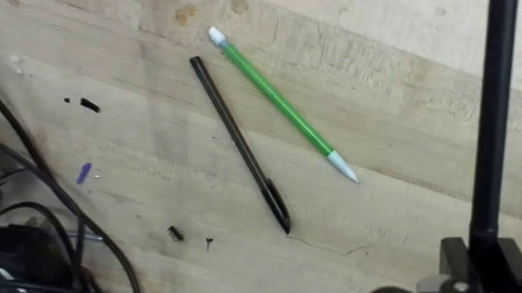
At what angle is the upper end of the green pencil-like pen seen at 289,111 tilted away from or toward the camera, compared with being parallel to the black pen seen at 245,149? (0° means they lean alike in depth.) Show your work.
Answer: Ends: upper 209,29; lower 358,182
Axis, lower to upper (right, down, forward): x=-0.70, y=-0.71, z=0.06
Other ends: upper 192,57; lower 291,231
Other axis, lower to upper: x=-0.46, y=-0.88, z=-0.10
Result: Away by 7 deg
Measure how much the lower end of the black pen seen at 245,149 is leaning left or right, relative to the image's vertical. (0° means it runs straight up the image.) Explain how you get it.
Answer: Ends: lower 291,231; upper 192,57
Result: Right by 30 deg
